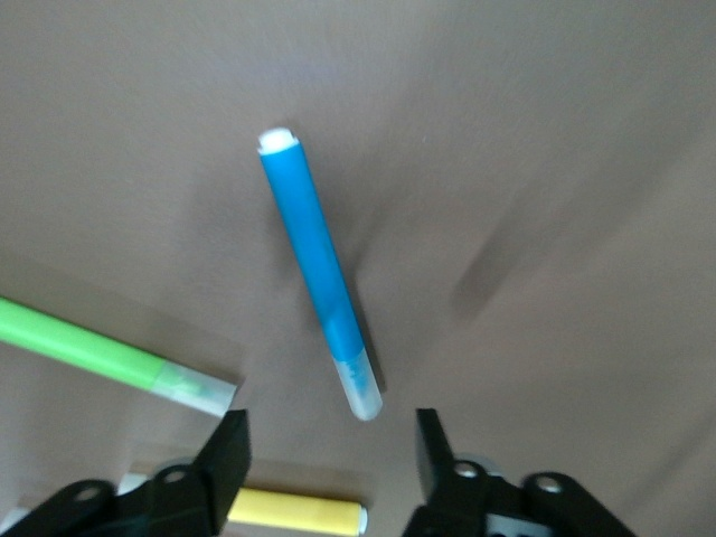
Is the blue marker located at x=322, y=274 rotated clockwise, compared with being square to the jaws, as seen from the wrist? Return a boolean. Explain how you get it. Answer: Ends: lower x=371, y=419; upper x=273, y=129
Axis, upper to lower (right, down, forward): [0.26, 0.87, 0.43]
Fingers: [0.00, -0.11, 0.99]
Result: False
